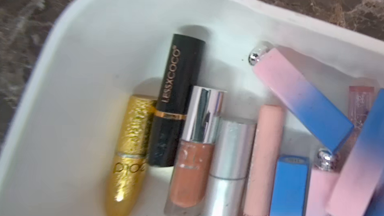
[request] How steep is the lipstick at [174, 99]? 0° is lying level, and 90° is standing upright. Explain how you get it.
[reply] Ends: upper [189, 36]; lower [158, 166]
Axis, lower to upper (right, down, forward): x=0.19, y=-0.97, z=-0.15
Up: x=-0.47, y=0.01, z=-0.88
Result: 2 degrees
